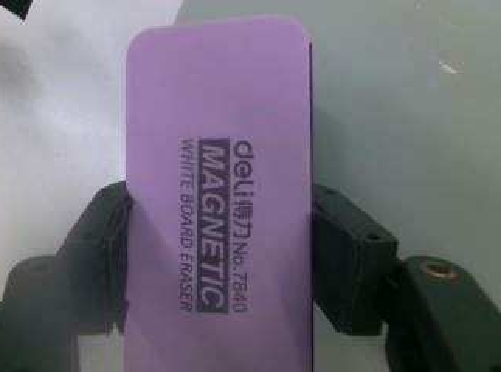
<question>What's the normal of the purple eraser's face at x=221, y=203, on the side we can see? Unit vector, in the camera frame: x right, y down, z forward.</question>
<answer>[-0.04, -0.05, -1.00]</answer>
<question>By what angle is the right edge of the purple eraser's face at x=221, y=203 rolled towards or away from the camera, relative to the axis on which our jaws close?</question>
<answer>Towards the camera by 14°.</answer>
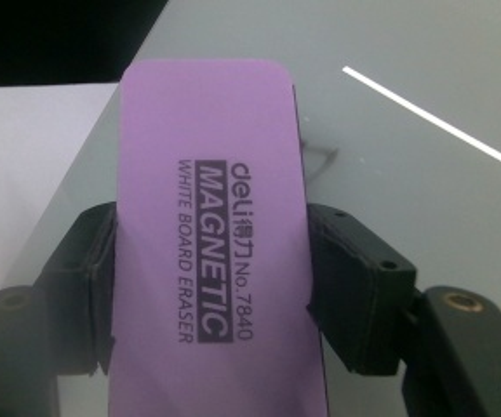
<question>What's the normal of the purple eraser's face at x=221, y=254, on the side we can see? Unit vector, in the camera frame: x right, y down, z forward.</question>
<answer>[0.17, -0.21, -0.96]</answer>
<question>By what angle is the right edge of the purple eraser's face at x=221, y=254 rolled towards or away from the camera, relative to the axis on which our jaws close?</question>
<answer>Towards the camera by 2°.</answer>
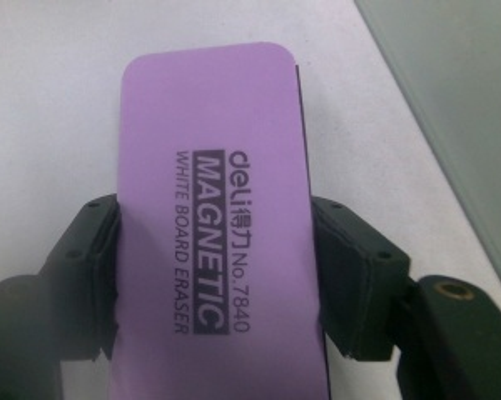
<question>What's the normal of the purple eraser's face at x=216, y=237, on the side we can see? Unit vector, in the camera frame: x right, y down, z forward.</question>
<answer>[0.01, -0.25, -0.97]</answer>
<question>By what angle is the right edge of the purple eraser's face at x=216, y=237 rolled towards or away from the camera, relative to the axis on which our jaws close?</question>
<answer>Towards the camera by 11°.</answer>
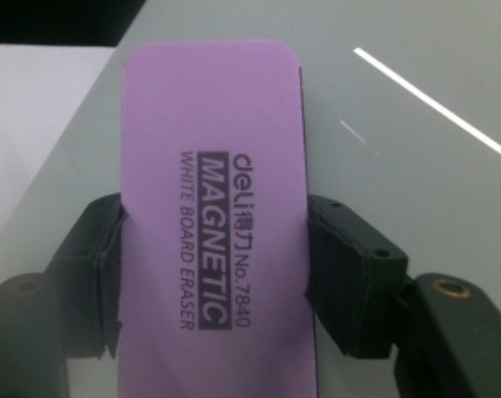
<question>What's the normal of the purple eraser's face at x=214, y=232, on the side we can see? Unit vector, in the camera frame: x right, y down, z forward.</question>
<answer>[0.11, -0.08, -0.99]</answer>
